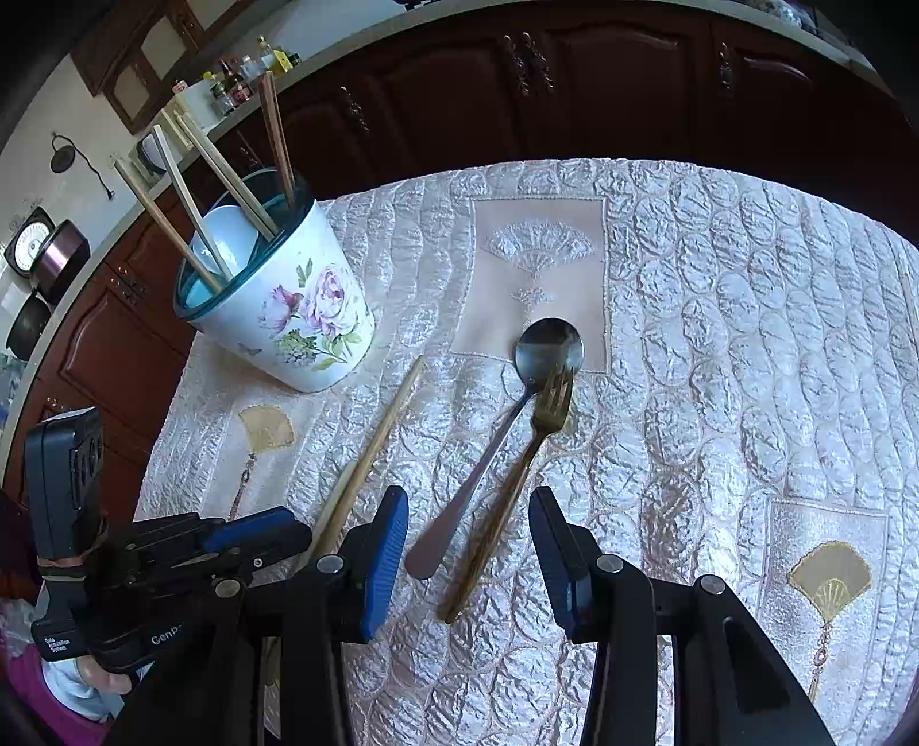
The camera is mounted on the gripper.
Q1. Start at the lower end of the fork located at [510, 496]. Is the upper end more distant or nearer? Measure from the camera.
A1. More distant.

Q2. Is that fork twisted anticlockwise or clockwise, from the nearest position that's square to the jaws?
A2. Clockwise.

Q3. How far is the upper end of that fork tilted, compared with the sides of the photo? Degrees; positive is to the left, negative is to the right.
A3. -26

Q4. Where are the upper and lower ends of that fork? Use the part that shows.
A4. [568, 367] and [445, 621]

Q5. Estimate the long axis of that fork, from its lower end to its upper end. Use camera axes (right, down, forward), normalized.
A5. (0.46, -0.79, 0.40)

